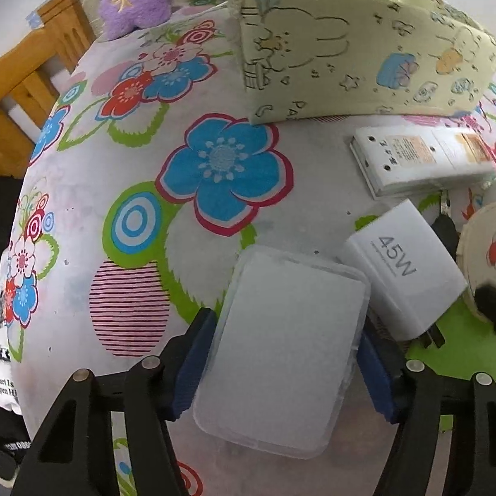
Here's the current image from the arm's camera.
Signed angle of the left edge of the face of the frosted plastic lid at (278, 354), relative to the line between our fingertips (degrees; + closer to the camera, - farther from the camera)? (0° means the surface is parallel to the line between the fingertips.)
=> -1
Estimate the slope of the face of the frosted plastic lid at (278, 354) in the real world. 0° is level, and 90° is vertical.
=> 2°
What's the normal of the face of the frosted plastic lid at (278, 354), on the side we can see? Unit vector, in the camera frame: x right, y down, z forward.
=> [-0.13, -0.33, -0.94]
